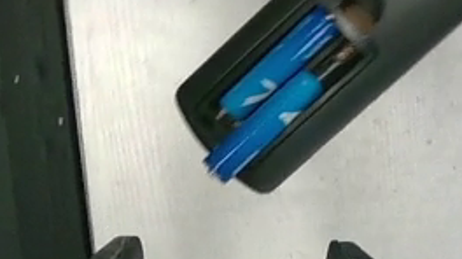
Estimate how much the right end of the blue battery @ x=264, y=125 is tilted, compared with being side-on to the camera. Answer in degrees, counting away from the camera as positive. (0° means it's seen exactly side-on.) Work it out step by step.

Ends: right x=317, y=76; left x=212, y=173
Axis, left to right (right, down, forward): x=0.72, y=-0.68, z=-0.14
Result: -6

